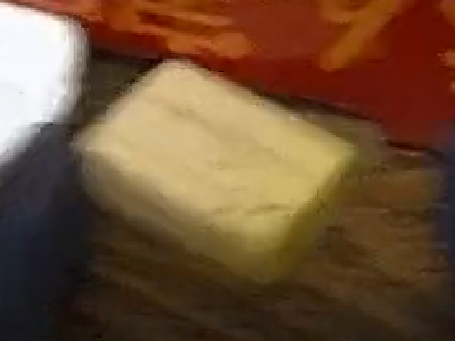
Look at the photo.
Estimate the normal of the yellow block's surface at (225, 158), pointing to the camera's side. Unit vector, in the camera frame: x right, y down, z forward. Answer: (-0.01, -0.50, -0.87)
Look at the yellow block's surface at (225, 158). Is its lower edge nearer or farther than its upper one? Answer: nearer
